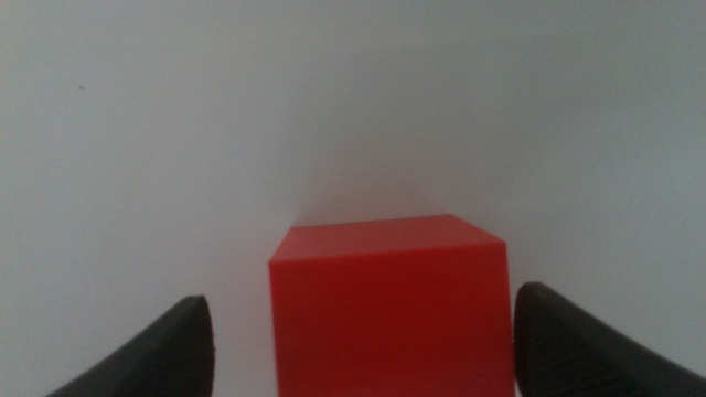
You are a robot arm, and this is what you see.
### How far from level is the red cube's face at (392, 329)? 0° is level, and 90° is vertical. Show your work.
Normal (right, down, forward): x=0.05, y=0.00, z=-1.00
Up: x=0.05, y=0.03, z=-1.00
Result: 2 degrees

